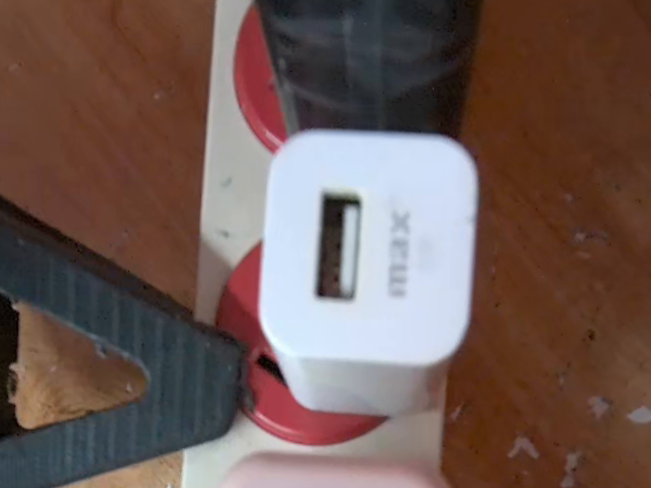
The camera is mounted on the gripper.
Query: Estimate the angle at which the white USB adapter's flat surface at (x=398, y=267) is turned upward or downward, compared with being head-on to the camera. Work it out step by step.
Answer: Normal (right, down, forward): (-0.06, -0.36, -0.93)
Result: 19 deg up.
